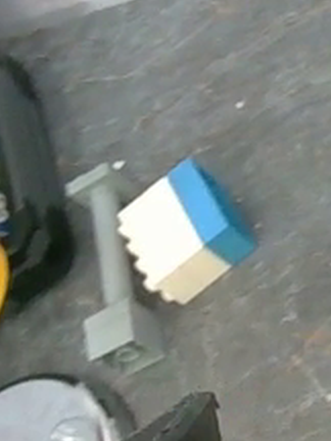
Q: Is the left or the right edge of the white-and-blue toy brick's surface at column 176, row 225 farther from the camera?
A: The left edge.
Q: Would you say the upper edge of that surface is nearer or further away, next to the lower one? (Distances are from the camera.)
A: Further away.
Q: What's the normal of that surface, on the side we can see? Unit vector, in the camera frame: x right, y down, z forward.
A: [-0.58, -0.41, -0.71]
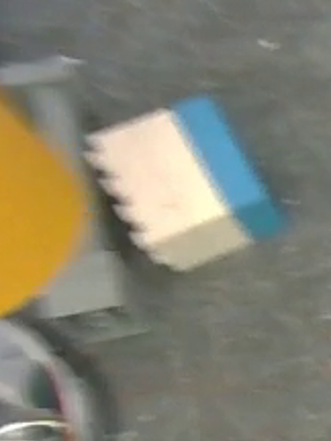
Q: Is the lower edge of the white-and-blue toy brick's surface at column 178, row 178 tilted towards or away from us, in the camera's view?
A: Towards us.
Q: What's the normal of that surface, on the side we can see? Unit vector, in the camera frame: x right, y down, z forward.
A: [-0.36, -0.43, -0.83]
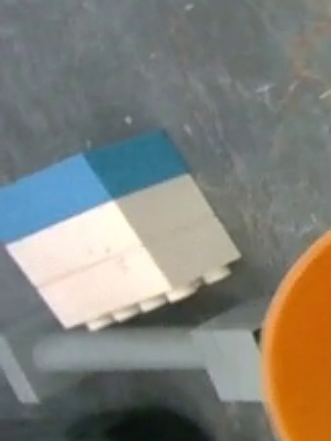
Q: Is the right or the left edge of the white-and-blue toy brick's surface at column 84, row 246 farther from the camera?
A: The left edge.
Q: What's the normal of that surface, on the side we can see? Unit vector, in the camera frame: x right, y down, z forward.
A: [-0.70, 0.37, -0.61]
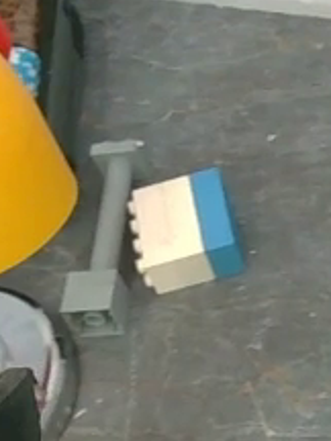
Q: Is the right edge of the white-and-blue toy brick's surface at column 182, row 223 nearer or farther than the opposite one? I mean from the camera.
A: Nearer.
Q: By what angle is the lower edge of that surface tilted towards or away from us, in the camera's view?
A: Towards us by 36°.
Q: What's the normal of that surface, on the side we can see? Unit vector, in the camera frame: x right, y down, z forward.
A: [-0.27, -0.57, -0.78]
